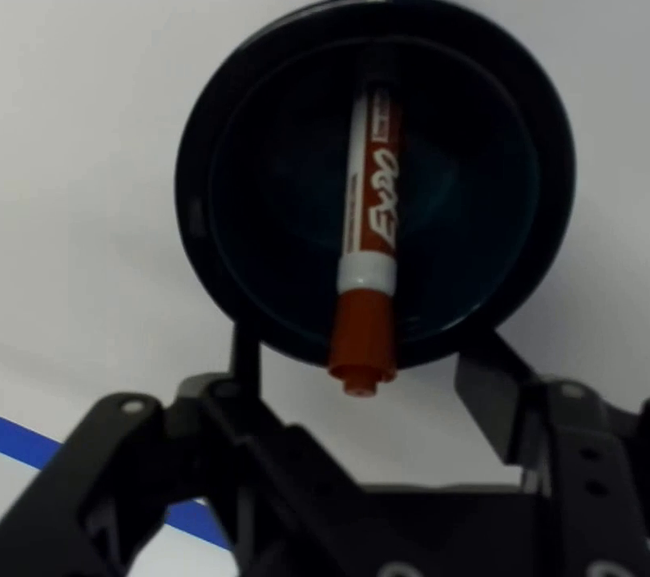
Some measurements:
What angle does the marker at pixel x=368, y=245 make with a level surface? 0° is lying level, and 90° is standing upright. 47 degrees
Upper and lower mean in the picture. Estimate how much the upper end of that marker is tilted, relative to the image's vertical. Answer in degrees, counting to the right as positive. 4
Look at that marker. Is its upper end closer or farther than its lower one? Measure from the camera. Farther
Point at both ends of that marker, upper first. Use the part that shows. x=379, y=87 and x=358, y=396
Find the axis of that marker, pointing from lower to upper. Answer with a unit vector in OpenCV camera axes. (0.09, -0.91, 0.40)
